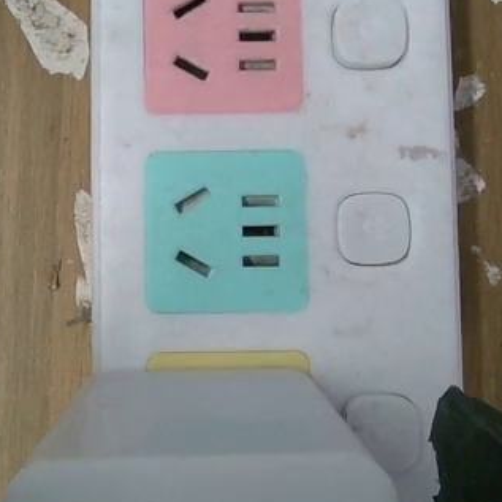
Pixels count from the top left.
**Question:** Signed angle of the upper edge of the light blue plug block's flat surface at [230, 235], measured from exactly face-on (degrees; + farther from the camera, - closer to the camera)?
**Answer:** 2

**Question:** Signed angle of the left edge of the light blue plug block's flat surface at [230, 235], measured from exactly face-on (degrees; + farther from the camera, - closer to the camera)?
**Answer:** -3

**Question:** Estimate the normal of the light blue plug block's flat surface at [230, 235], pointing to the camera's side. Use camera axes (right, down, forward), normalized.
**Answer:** (0.08, -0.01, -1.00)

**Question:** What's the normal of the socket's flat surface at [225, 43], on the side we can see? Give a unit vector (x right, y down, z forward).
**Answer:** (0.09, -0.01, -1.00)

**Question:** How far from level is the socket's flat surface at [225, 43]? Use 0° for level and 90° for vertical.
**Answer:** 0°.

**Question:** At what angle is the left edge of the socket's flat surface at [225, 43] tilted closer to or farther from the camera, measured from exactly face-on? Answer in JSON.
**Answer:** {"direction": "closer", "degrees": 3}

